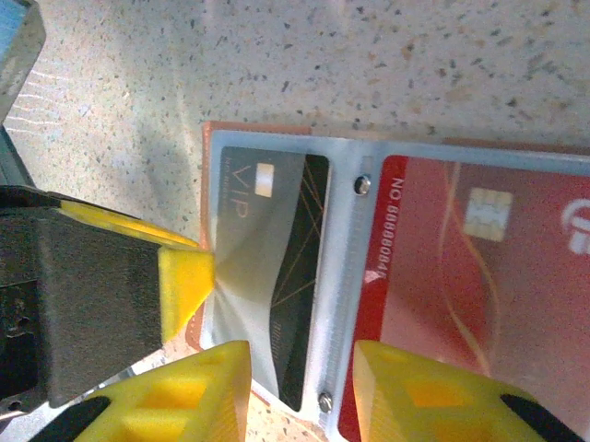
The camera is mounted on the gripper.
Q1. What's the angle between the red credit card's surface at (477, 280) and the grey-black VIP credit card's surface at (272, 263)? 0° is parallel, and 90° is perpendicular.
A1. 5 degrees

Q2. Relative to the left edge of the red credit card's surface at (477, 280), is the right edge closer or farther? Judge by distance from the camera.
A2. closer

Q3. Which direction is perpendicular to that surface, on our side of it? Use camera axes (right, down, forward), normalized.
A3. [-0.62, -0.04, -0.79]

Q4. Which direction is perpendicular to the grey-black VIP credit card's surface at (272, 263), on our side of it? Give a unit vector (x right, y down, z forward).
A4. [-0.65, 0.03, -0.76]

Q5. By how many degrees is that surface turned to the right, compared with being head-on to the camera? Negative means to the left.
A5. -44

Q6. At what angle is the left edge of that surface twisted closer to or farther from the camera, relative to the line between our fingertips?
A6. farther by 40 degrees

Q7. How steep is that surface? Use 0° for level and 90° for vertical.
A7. 1 degree

